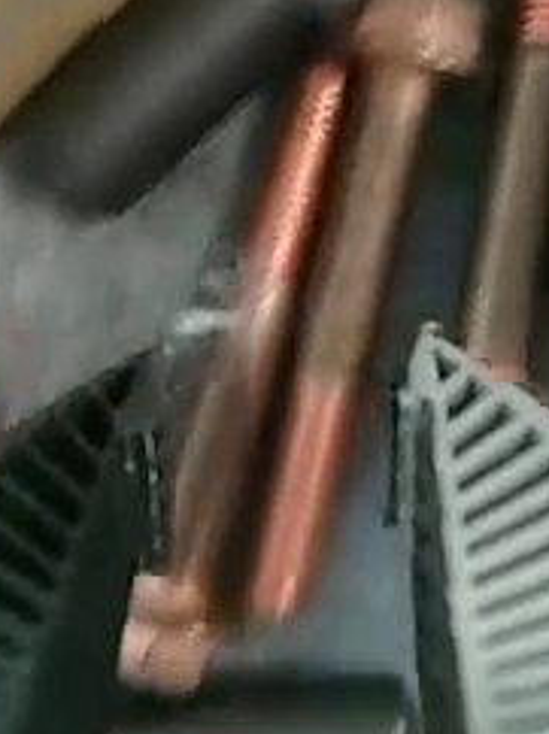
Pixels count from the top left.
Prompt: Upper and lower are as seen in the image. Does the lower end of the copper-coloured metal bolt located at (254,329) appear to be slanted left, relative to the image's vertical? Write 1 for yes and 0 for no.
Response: 1

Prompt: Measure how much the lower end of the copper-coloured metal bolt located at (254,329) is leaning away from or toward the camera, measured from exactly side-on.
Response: 0 deg

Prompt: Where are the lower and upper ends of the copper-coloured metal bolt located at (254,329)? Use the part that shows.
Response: (177,612) and (328,60)

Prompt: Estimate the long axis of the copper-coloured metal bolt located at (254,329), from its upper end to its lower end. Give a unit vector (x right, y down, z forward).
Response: [-0.27, 0.96, 0.03]

